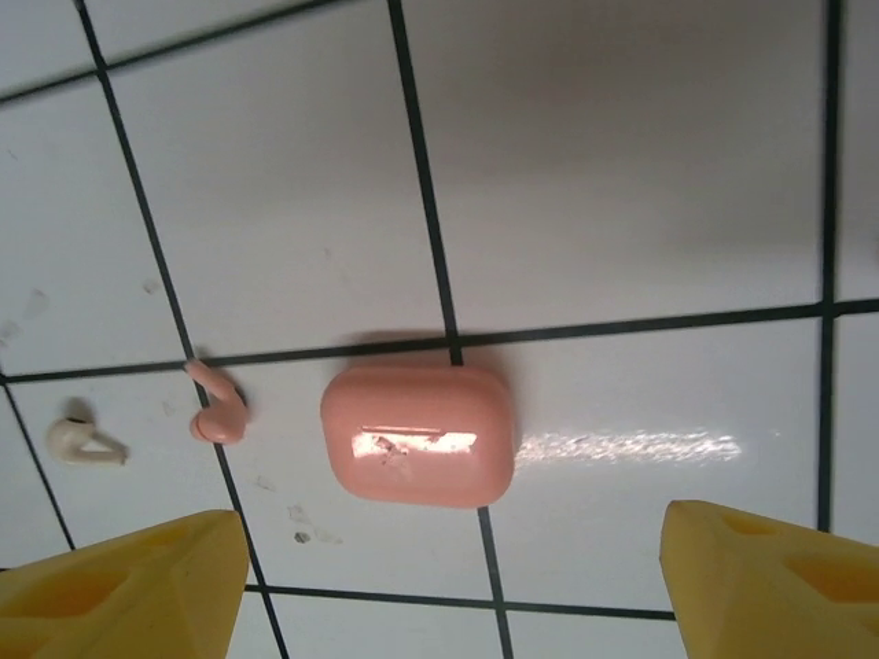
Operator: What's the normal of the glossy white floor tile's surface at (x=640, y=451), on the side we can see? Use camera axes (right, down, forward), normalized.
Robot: (-0.27, 0.30, -0.92)
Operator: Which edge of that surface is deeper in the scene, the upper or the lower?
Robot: lower
